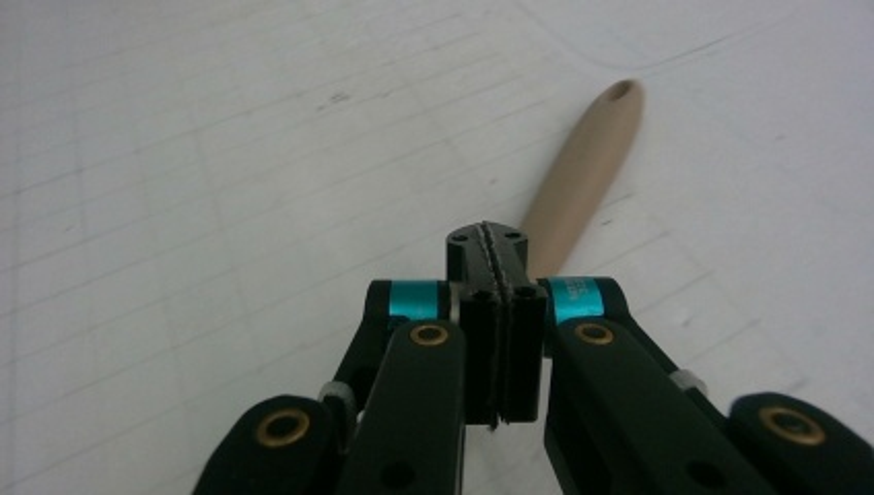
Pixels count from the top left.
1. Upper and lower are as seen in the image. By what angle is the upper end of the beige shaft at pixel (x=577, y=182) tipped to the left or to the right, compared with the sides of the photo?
Right by 29 degrees.
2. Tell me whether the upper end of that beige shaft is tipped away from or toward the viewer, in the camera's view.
Away.
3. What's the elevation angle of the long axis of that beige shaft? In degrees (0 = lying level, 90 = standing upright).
3 degrees.
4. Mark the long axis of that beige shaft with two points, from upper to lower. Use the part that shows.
(x=634, y=80) and (x=526, y=273)
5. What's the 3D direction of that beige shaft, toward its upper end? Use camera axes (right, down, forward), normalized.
(0.52, -0.76, 0.39)
